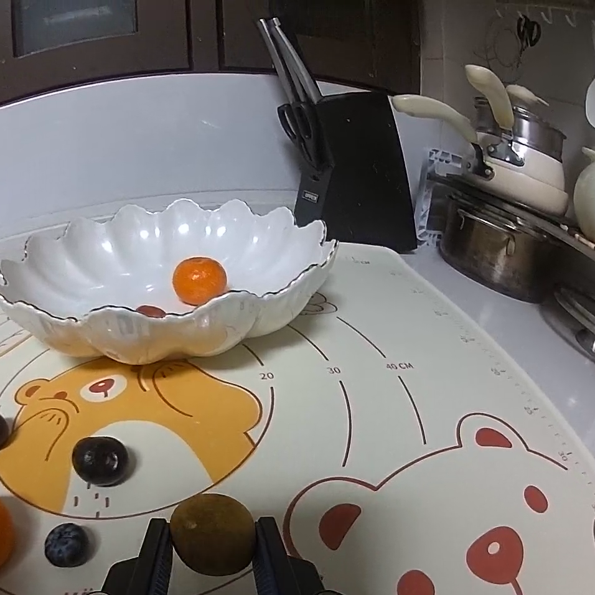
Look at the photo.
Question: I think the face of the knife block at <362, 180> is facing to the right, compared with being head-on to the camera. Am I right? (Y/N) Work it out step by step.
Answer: Normal (right, down, forward): (0.34, 0.43, -0.83)
Result: Y

